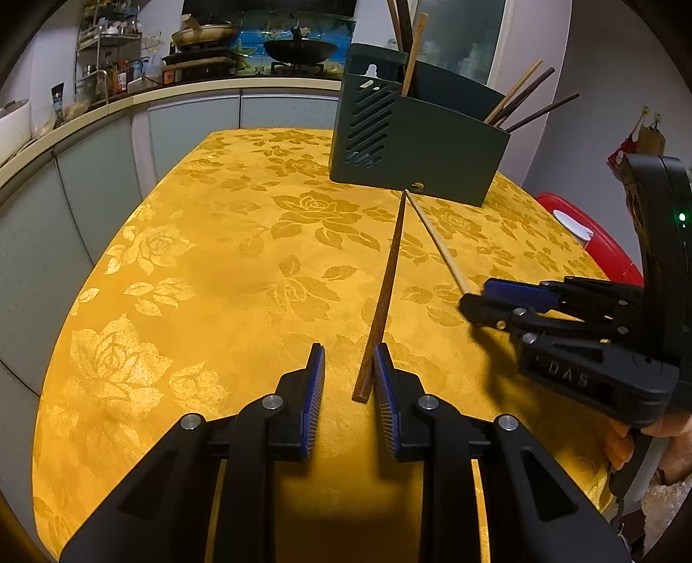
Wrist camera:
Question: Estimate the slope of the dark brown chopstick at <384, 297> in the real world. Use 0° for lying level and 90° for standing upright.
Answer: 0°.

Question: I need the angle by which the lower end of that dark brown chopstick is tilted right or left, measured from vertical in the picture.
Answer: Left by 13°.

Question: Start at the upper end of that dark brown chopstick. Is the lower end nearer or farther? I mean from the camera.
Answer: Nearer.

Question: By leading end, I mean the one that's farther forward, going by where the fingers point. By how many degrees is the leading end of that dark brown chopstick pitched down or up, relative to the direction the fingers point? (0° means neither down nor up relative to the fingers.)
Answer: Up by 27°.

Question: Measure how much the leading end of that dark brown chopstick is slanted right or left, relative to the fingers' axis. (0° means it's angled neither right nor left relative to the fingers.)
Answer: Right by 17°.

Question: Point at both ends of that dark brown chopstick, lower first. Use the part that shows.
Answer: <358, 402> and <405, 191>

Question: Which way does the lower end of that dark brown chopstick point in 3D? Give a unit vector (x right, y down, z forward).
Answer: x=-0.26, y=0.63, z=-0.73

